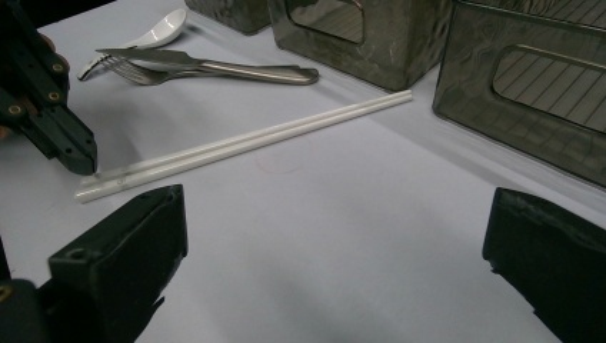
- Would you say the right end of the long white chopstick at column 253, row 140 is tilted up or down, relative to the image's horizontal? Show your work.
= Ends: right column 411, row 95; left column 73, row 193
Result: Up
